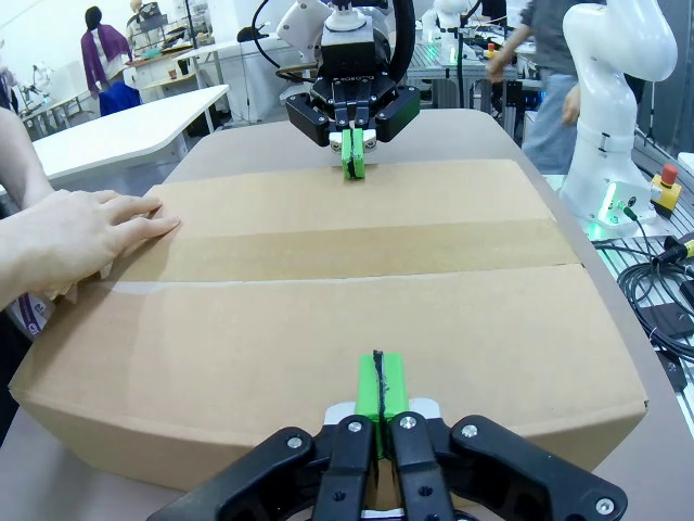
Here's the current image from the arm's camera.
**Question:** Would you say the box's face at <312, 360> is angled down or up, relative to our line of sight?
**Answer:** up

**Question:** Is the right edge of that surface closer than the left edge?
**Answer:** yes

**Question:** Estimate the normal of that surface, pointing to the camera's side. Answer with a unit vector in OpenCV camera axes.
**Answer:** x=-0.10, y=-0.81, z=-0.58

